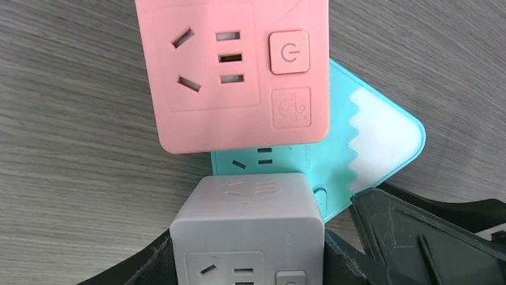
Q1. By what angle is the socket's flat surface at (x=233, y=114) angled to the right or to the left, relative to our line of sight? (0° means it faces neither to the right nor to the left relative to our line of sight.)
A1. 4° left.

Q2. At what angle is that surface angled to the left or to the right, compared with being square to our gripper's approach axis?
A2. 0°.

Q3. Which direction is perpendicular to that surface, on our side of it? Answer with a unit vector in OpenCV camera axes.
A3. x=-0.01, y=0.18, z=-0.98

